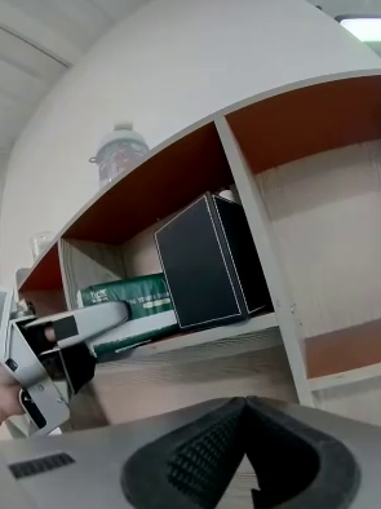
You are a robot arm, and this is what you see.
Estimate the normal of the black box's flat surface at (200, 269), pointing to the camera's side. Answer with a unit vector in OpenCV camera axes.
(-0.70, -0.02, -0.71)

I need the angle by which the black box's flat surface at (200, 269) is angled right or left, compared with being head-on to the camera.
42 degrees left

